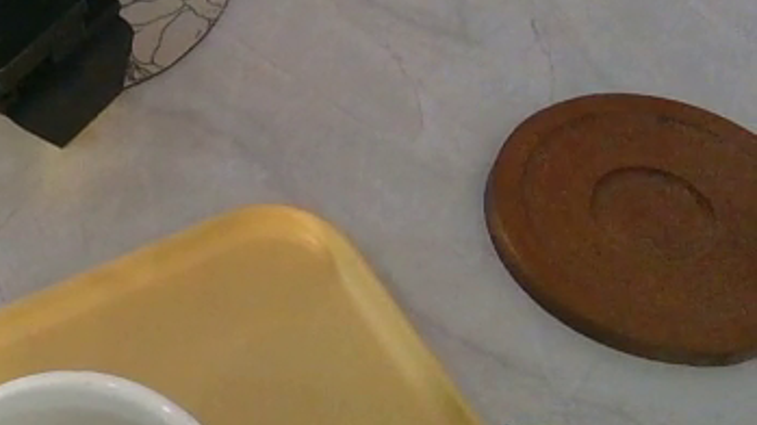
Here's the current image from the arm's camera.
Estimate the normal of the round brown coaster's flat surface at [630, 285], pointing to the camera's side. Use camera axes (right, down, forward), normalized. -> (0.14, -0.51, -0.85)
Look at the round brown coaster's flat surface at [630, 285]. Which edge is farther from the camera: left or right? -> Right.
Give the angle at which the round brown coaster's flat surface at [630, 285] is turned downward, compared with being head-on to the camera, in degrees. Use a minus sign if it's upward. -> -28
